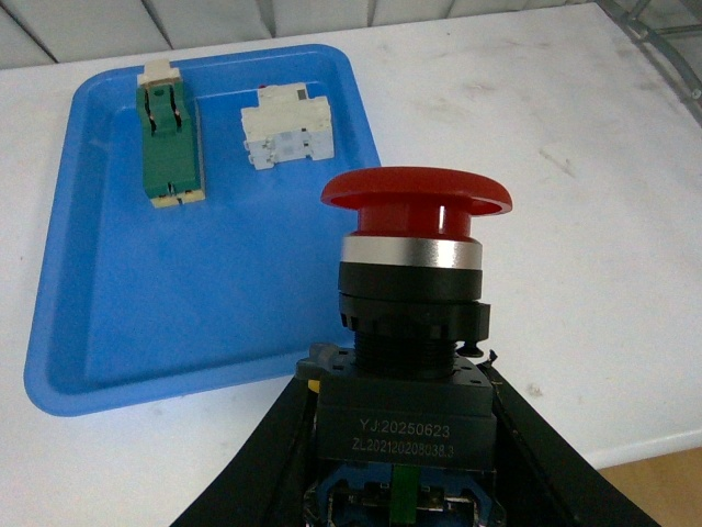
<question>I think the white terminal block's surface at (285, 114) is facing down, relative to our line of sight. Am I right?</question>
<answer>No</answer>
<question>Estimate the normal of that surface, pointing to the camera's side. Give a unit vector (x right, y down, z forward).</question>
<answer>[-0.02, -0.49, -0.87]</answer>
